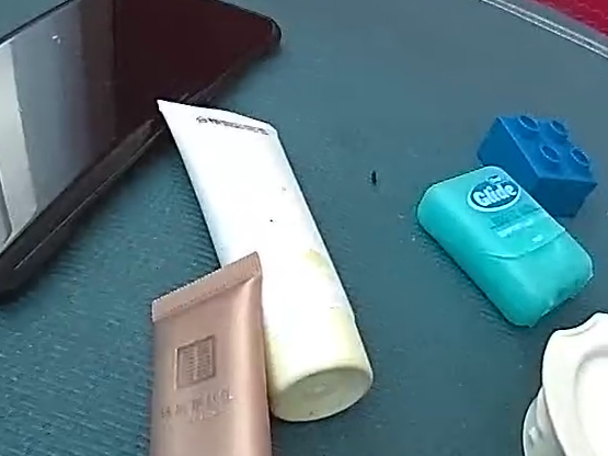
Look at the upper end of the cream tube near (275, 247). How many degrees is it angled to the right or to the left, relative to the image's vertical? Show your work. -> Ends: upper (200, 87); lower (345, 410)
Result: left by 24°
